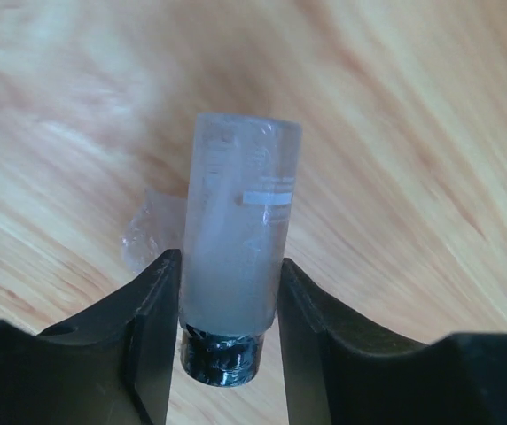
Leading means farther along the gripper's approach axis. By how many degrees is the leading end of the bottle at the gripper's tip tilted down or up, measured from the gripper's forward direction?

Up by 48 degrees

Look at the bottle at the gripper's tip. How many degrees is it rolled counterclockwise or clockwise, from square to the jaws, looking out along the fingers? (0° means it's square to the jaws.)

Clockwise by 7 degrees

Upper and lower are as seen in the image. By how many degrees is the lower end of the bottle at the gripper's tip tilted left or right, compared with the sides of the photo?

Left by 7 degrees

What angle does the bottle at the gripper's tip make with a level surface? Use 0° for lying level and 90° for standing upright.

11 degrees

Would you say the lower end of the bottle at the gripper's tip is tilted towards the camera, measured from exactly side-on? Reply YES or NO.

NO

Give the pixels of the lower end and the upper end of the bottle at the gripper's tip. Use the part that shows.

(216, 385) and (248, 115)

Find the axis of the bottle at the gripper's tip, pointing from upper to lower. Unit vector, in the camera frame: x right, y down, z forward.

x=-0.12, y=0.98, z=0.13

